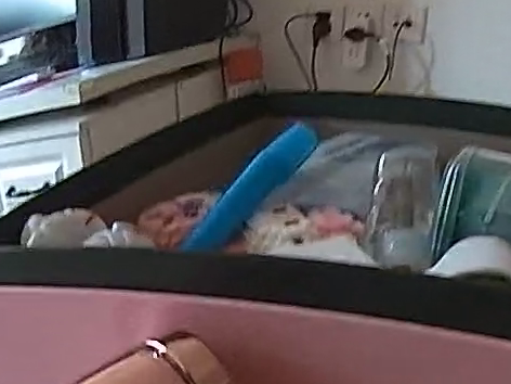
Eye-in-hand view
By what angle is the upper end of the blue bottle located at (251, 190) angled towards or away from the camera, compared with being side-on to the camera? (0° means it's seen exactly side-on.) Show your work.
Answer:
Ends: upper (314, 127); lower (191, 257)
Axis, lower to upper (right, down, forward): (0.54, -0.60, 0.60)
Result: Away from the camera by 37 degrees.
